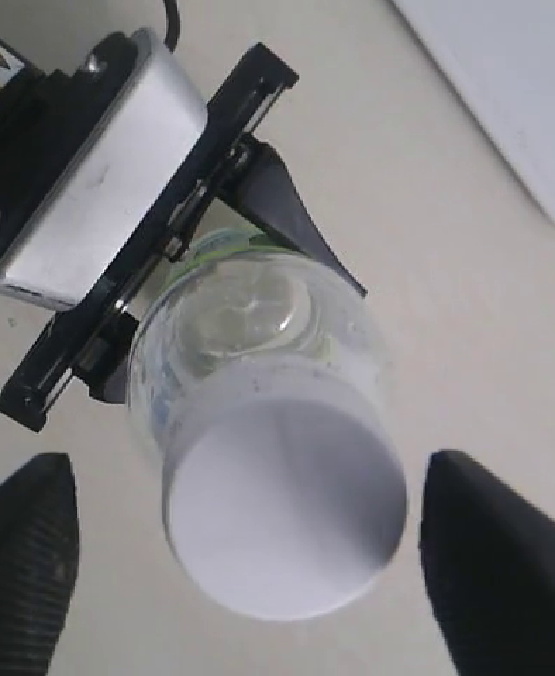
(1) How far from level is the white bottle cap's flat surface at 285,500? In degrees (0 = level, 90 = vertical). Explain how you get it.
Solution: Normal (right, down, forward): x=0.07, y=0.05, z=-1.00
Up: x=0.12, y=0.07, z=-0.99
Result: 3°
